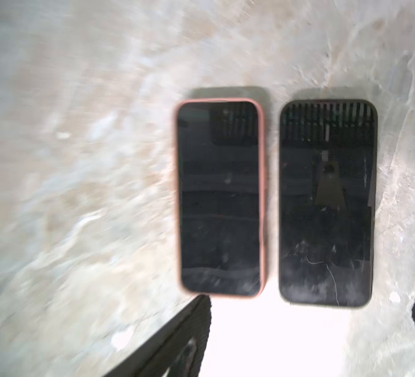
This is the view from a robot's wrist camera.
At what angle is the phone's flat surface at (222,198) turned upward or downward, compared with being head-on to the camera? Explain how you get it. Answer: Normal (right, down, forward): [-0.51, 0.08, -0.86]
Result: downward by 8 degrees
